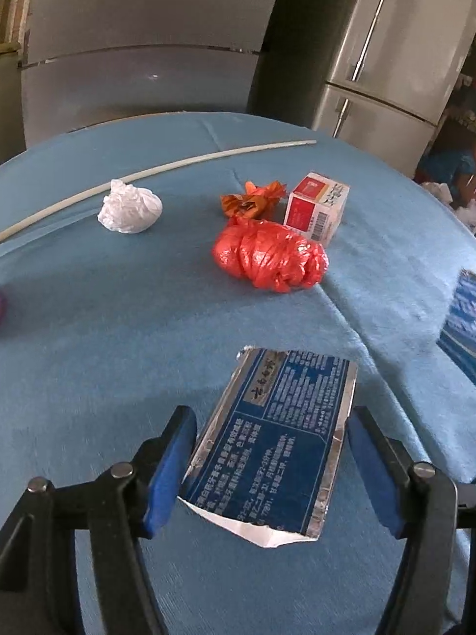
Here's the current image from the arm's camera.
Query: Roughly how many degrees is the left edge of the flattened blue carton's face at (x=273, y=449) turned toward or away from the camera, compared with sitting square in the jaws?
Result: 1° away from the camera
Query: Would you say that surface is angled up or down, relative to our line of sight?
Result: Up
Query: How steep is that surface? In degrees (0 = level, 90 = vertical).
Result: 16°
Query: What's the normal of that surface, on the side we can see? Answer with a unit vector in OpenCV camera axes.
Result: x=-0.06, y=-0.76, z=-0.64
